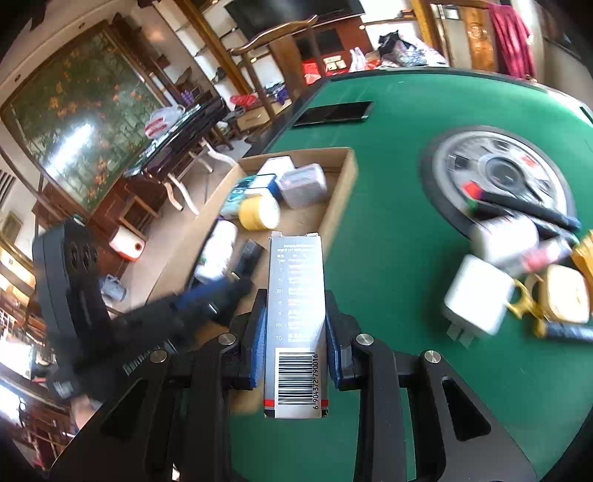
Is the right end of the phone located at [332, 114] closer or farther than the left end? Closer
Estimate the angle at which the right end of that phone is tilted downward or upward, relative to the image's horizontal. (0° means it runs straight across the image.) Up by 8°
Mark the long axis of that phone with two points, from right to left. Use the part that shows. [373, 110] and [291, 121]
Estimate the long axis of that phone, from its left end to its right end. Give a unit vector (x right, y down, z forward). (0.82, 0.13, -0.56)
